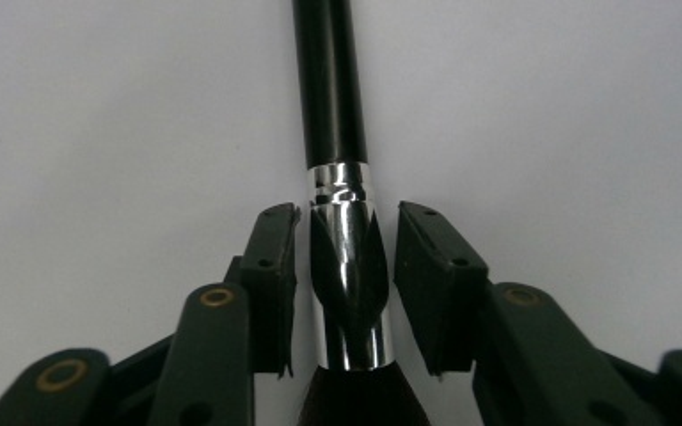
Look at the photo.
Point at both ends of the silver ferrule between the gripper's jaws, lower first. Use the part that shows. (x=357, y=370) and (x=339, y=164)
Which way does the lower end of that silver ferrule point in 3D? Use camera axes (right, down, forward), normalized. [0.08, 0.99, -0.08]
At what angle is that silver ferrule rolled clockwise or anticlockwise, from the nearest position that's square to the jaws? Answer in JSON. {"direction": "anticlockwise", "degrees": 5}
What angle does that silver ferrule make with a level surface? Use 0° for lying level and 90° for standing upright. 1°.
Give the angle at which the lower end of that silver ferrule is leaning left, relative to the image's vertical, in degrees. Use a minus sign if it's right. -5
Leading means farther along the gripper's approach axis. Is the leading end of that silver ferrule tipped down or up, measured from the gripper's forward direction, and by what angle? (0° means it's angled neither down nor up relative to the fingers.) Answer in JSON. {"direction": "up", "degrees": 68}
